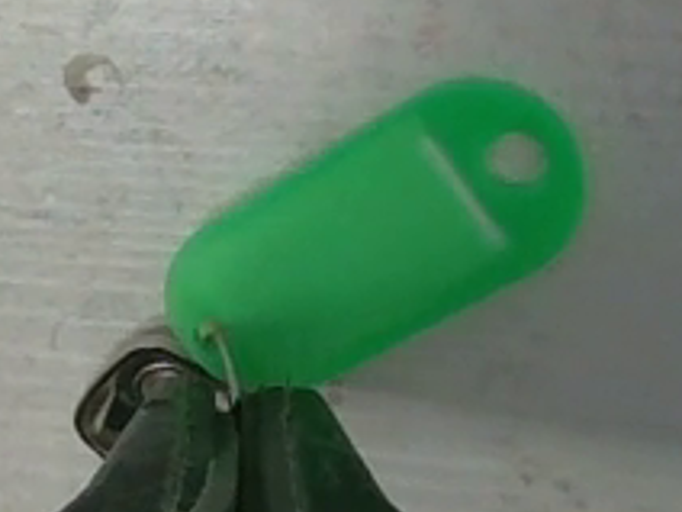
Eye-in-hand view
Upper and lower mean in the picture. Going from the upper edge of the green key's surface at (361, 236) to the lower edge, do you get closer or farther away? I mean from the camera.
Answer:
farther away
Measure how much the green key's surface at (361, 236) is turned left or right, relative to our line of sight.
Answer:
10 degrees left
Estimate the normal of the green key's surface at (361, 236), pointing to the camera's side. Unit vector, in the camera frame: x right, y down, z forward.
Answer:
x=-0.18, y=0.43, z=-0.88
